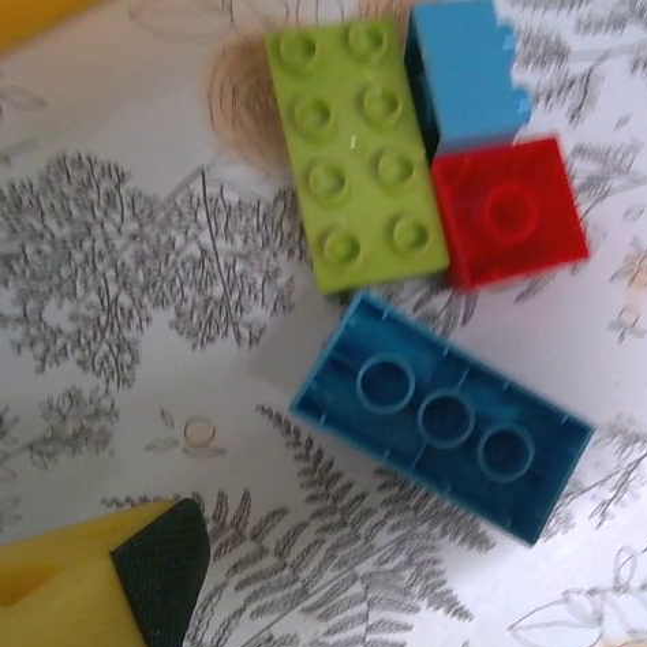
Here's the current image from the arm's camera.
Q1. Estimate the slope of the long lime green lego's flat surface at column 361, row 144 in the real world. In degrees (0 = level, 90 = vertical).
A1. 1°

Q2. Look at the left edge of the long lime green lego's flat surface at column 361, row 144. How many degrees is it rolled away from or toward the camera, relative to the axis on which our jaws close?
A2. toward the camera by 7°

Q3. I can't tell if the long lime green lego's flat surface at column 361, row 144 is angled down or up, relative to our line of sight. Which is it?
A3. up

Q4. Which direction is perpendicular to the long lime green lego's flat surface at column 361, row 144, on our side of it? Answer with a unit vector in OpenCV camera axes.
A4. (-0.10, -0.08, -0.99)

